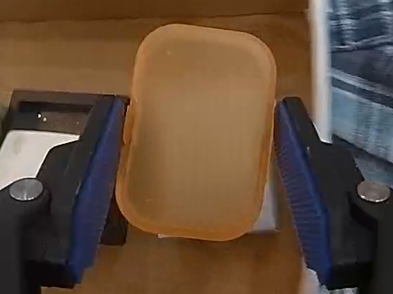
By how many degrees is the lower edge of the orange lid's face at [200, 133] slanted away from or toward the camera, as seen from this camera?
Away from the camera by 8 degrees.
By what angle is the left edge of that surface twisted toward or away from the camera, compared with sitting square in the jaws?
Away from the camera by 3 degrees.
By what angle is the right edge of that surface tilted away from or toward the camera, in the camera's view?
Toward the camera by 2 degrees.
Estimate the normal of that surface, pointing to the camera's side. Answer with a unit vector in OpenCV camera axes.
(-0.04, 0.16, -0.99)
